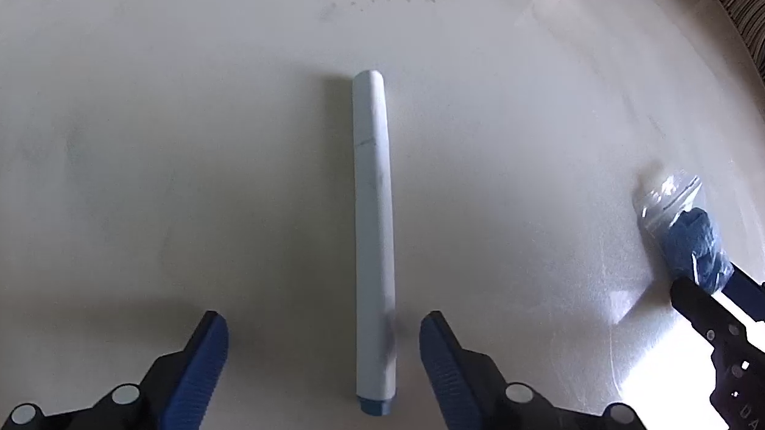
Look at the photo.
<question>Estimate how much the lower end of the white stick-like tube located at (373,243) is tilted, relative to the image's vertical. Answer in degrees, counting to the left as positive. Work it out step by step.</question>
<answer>Ends: lower (373,415); upper (367,70)
Result: -1</answer>
